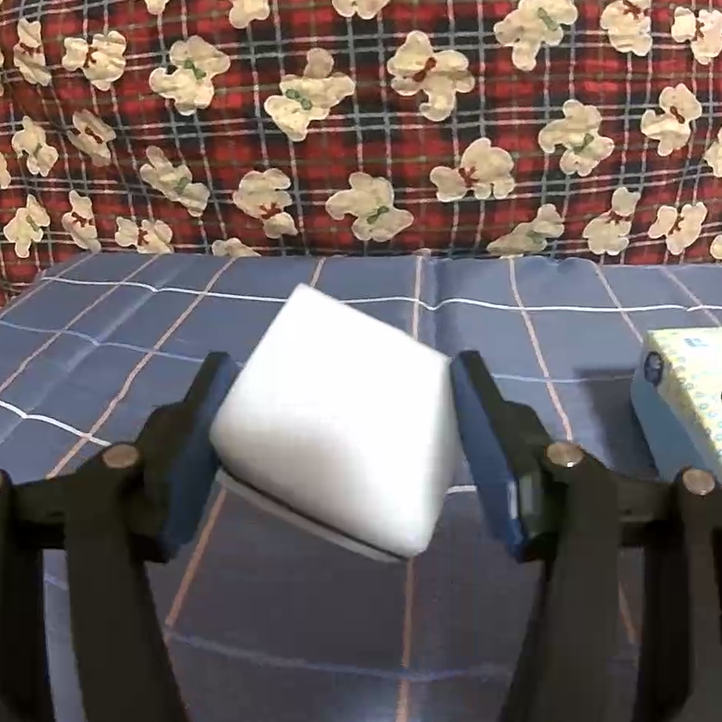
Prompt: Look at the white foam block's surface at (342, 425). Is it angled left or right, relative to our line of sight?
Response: right

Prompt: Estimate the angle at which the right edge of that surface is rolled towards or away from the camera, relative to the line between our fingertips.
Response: 15° away

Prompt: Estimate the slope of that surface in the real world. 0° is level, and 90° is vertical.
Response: 36°

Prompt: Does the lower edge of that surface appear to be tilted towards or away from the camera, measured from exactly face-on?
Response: towards

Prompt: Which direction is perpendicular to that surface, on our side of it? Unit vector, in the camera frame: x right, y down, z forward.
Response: [0.30, -0.37, -0.88]

